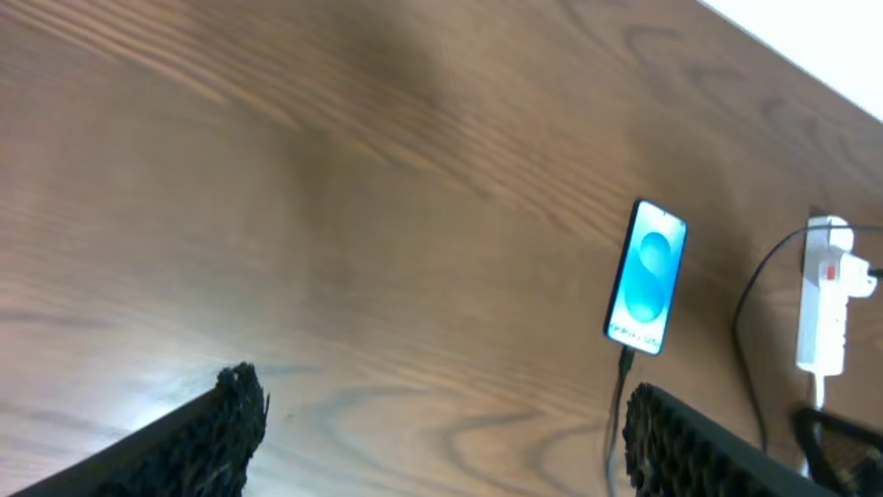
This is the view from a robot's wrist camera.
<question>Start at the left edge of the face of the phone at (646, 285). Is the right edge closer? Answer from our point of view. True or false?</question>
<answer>false</answer>
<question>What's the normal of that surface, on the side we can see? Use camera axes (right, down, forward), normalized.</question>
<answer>x=0.36, y=-0.08, z=-0.93</answer>
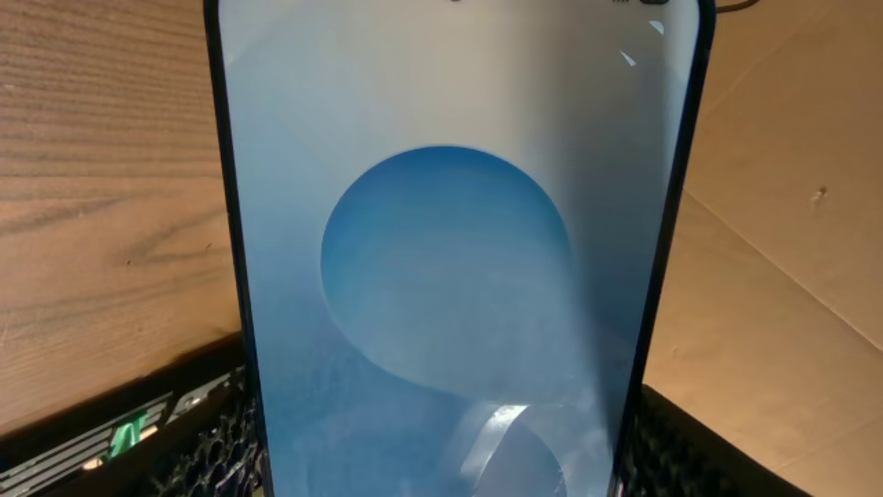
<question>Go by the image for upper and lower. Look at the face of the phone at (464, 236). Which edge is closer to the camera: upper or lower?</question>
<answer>the upper edge</answer>
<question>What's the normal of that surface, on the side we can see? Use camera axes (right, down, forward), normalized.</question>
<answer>x=-0.01, y=0.32, z=-0.95</answer>
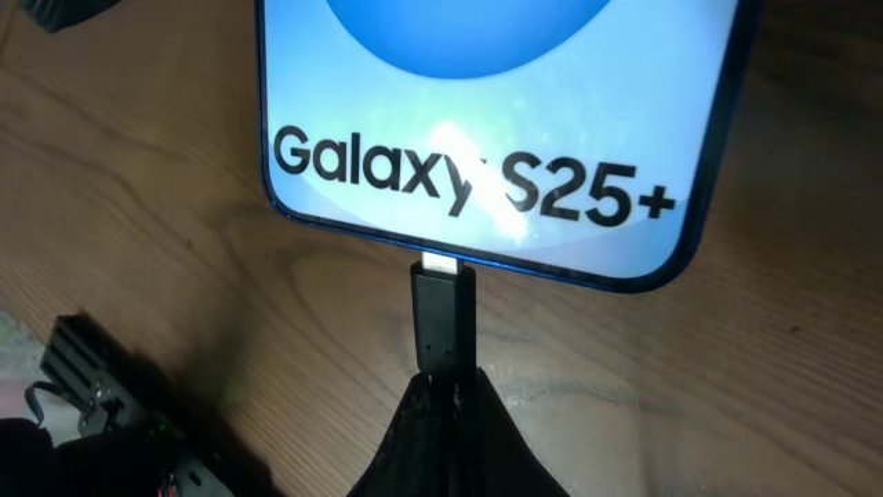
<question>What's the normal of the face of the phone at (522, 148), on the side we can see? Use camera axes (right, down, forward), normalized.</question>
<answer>x=-0.37, y=0.26, z=-0.89</answer>
